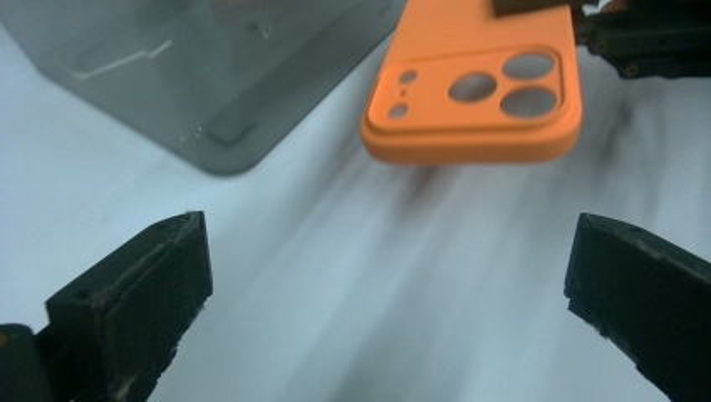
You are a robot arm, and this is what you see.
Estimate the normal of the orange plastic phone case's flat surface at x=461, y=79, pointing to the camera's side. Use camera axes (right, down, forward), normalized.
x=-0.24, y=-0.58, z=-0.78
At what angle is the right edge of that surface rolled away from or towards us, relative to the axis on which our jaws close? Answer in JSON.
{"direction": "towards", "degrees": 14}
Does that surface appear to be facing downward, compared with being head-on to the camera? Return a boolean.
false
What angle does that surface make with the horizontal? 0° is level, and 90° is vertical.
19 degrees
